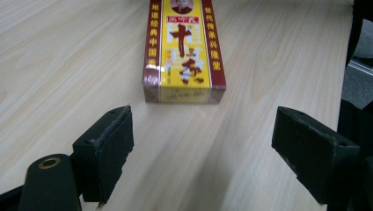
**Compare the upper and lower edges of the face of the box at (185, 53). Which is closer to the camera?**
Lower.

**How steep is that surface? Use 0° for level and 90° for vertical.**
2 degrees.

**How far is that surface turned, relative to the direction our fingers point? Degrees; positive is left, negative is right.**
-6

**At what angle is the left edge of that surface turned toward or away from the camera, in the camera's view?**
Toward by 5 degrees.

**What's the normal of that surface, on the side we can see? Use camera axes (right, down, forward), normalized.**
x=0.07, y=-0.46, z=-0.89

